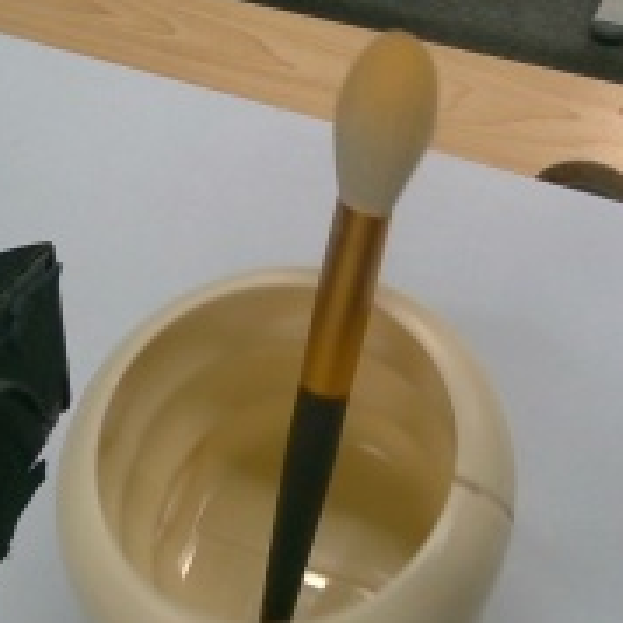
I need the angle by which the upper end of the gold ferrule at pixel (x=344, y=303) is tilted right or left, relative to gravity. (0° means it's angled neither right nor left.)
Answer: right by 18°
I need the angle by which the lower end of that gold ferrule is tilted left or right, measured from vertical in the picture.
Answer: left by 13°
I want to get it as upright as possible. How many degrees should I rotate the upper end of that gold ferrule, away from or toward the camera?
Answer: turn it toward the camera by 26°
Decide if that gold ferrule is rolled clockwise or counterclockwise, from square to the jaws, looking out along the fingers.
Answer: clockwise
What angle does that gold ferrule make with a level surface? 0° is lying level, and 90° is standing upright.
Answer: 60°
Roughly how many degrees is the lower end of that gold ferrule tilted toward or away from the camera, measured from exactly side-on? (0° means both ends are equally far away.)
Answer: away from the camera by 29°
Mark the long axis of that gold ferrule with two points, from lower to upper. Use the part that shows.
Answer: (x=323, y=397) and (x=364, y=210)
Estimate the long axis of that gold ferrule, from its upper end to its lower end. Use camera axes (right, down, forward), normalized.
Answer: [-0.17, 0.85, 0.49]
